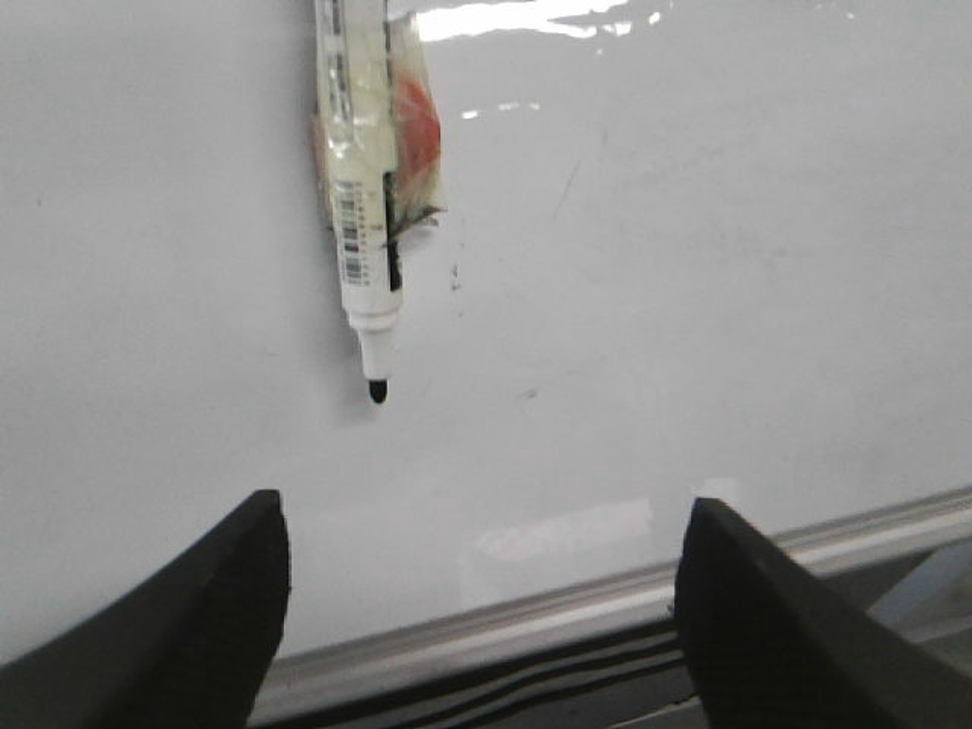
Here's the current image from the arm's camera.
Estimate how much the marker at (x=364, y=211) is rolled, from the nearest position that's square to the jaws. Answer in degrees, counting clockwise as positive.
-3
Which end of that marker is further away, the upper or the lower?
Lower.
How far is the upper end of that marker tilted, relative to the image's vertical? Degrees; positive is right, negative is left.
-4
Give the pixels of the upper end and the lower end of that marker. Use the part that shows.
(x=349, y=0) and (x=378, y=401)
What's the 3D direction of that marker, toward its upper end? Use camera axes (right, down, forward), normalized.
[-0.01, -0.91, -0.42]
